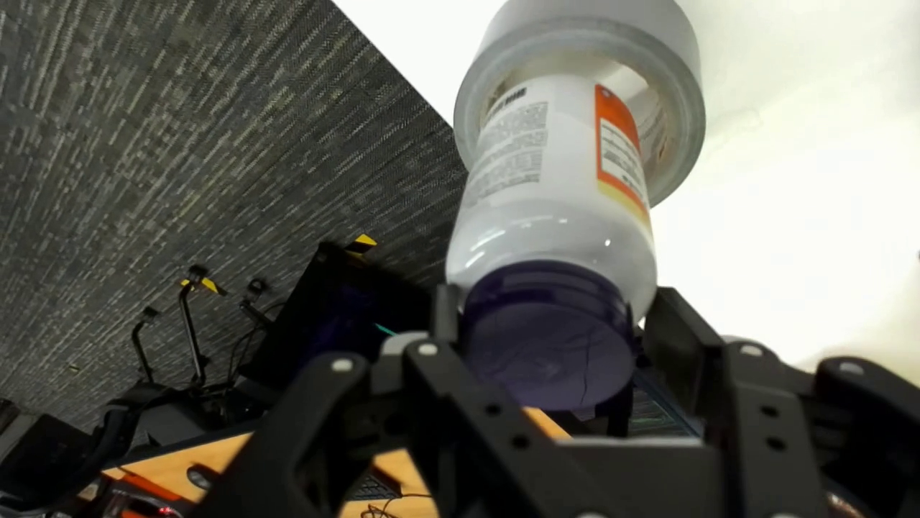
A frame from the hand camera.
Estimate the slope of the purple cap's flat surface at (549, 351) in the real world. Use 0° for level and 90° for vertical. 16 degrees
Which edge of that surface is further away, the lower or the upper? Lower
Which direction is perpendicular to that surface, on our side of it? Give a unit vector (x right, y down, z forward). (-0.13, 0.56, -0.82)
